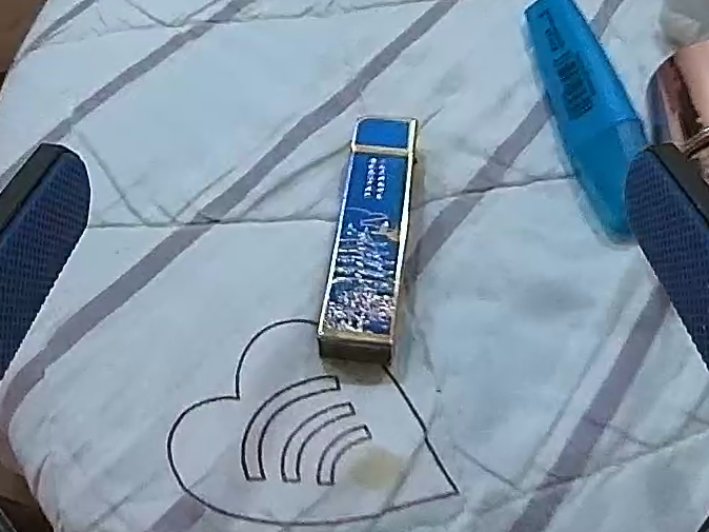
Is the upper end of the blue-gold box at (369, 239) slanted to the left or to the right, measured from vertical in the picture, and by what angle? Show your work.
Ends: upper (390, 116); lower (347, 360)
Result: right by 10 degrees

